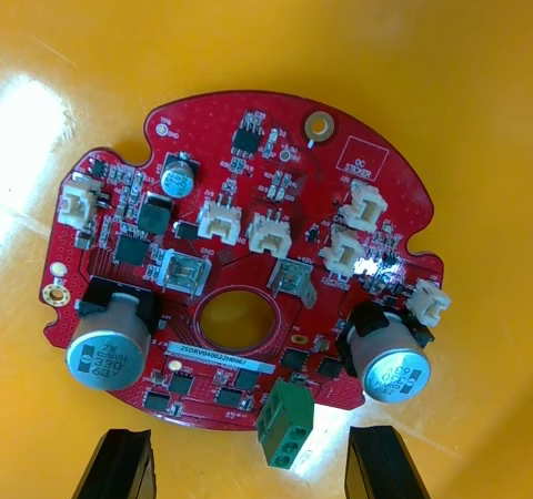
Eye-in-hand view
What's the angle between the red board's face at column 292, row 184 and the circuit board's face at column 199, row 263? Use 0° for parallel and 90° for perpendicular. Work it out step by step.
Normal (right, down, forward): [0.10, 0.43, -0.90]
Other normal: [0.10, 0.44, -0.89]
Result: 1 degree
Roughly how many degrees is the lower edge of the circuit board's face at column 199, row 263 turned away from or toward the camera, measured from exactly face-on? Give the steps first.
Normal (right, down, forward): [0.10, 0.44, -0.89]
Result: away from the camera by 28 degrees
